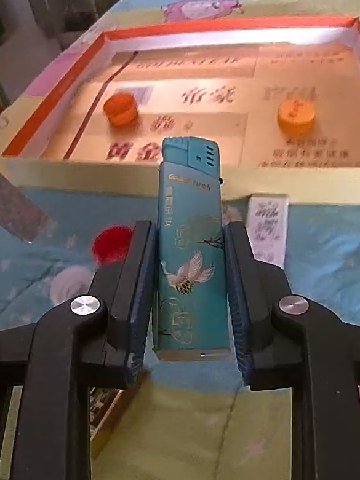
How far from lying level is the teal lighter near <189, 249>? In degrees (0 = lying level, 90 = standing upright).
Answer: 12°
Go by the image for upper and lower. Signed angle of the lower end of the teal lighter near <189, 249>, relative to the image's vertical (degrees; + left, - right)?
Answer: -2
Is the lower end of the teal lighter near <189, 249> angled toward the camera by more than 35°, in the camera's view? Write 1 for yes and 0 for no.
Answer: 0
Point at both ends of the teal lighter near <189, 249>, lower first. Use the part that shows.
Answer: <192, 360> and <185, 136>
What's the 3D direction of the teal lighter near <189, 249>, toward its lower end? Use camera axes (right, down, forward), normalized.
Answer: [0.01, 0.92, -0.39]
